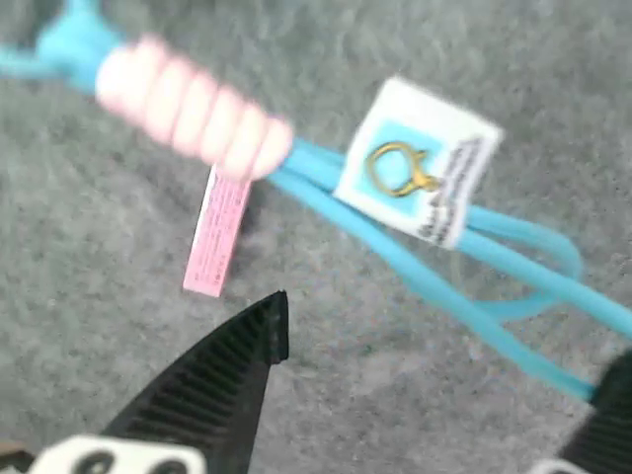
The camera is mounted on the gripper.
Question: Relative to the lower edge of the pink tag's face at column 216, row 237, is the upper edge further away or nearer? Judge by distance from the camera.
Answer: nearer

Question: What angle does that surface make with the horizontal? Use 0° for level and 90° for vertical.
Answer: 2°

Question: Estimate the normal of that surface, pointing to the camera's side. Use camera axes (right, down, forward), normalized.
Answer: (0.04, 0.32, -0.95)

